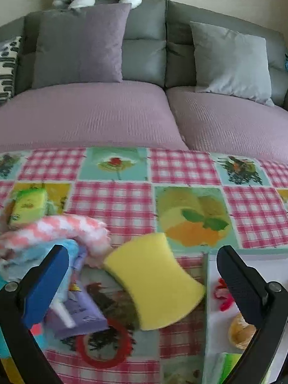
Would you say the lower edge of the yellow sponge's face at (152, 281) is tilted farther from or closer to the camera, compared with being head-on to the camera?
Closer to the camera.
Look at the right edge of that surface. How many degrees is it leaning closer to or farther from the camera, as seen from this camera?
Farther from the camera by 7 deg.
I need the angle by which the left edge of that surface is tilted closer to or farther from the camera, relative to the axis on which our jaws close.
Closer to the camera by 3 deg.
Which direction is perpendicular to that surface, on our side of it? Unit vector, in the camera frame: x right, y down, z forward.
x=0.08, y=-0.65, z=-0.75
